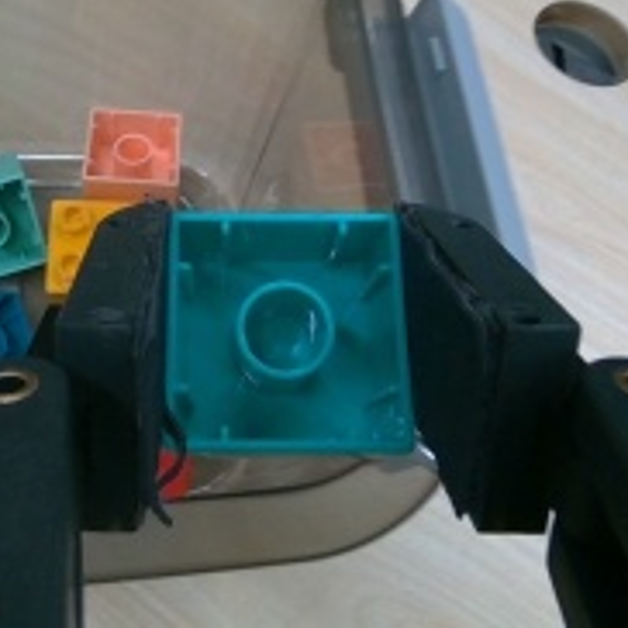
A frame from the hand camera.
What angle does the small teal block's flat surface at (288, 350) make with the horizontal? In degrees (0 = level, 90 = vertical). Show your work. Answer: Normal (right, down, forward): (0.10, -0.25, -0.96)
Up: (0.22, -0.34, -0.91)
Result: 9 degrees
